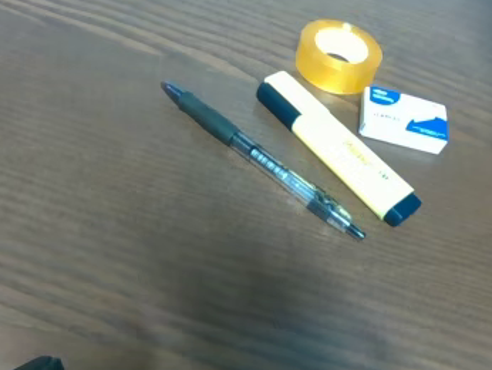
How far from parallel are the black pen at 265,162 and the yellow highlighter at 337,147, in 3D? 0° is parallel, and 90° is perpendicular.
10°

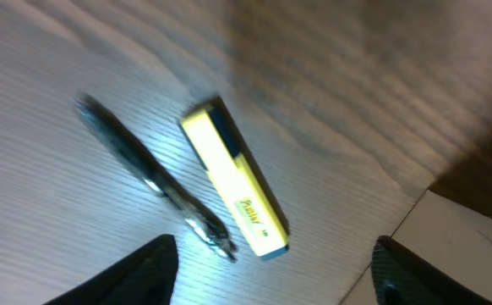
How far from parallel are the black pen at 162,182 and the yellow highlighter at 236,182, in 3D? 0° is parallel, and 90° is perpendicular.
12°

